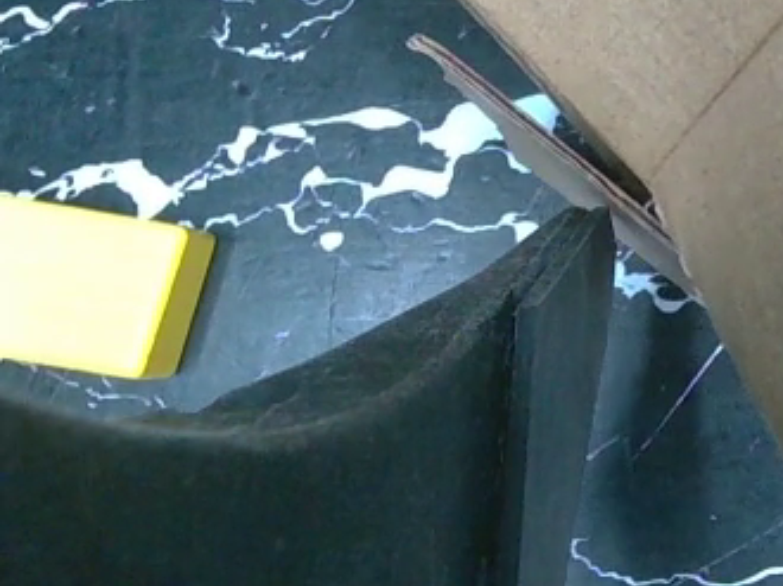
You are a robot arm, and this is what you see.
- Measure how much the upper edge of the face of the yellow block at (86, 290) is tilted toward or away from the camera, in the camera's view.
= 7 degrees away from the camera
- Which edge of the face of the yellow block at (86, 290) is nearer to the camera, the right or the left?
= the right edge
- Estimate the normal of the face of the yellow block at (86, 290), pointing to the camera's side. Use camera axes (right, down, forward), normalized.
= (-0.23, -0.08, -0.97)
